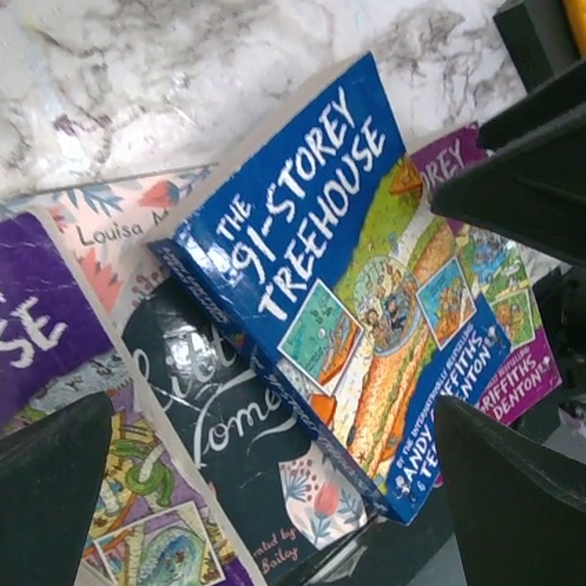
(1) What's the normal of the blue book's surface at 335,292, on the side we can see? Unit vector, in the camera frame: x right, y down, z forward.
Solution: [0.63, -0.01, -0.77]
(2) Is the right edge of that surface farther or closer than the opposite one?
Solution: Farther
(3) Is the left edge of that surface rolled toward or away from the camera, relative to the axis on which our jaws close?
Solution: Toward
